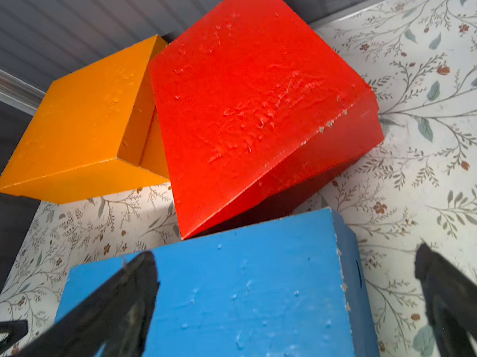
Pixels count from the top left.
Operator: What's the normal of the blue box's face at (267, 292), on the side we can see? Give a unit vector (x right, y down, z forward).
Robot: (-0.55, -0.31, -0.77)
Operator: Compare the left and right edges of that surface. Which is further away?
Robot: the left edge
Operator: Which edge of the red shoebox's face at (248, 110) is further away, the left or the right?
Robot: the left edge
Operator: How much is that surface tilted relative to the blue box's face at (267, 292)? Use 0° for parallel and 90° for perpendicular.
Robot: 0 degrees
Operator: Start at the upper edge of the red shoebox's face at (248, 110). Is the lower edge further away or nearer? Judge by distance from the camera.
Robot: nearer
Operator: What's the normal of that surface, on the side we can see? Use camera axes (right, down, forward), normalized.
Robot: (-0.55, -0.32, -0.77)
